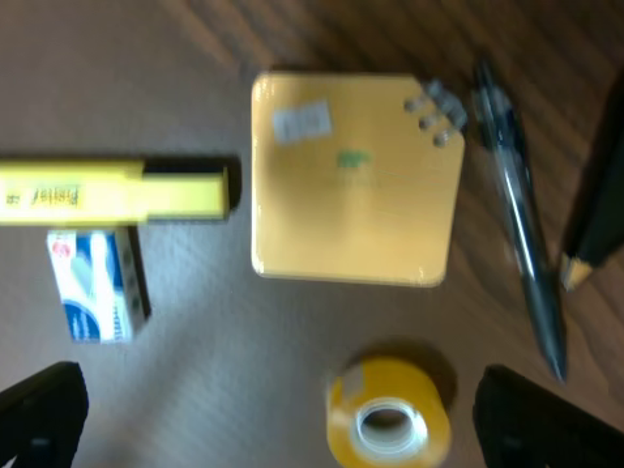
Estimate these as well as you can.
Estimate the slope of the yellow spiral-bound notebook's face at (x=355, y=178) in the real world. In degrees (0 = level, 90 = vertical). 3°
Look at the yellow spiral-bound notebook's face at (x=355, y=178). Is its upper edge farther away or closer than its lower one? Closer
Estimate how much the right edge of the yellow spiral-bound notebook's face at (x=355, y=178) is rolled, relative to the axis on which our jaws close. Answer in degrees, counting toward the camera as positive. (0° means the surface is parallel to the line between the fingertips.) 7
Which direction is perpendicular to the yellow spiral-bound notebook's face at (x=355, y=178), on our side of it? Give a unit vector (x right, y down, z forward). x=-0.04, y=0.32, z=-0.95
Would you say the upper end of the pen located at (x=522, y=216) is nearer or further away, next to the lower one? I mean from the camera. Nearer
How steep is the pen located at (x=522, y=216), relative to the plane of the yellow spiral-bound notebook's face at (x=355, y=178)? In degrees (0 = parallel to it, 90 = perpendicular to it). 0°
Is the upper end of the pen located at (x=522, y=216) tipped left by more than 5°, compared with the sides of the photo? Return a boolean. True
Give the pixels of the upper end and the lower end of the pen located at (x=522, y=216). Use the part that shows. (x=484, y=59) and (x=561, y=381)
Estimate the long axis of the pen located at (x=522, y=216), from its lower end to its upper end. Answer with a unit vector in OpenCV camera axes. x=-0.35, y=-0.89, z=-0.29
